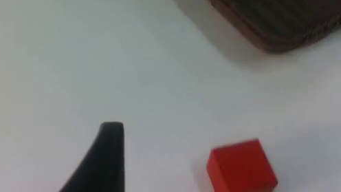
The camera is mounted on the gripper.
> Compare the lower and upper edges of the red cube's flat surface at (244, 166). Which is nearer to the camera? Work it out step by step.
Normal (right, down, forward): [0.00, -0.53, -0.85]
Result: Lower.
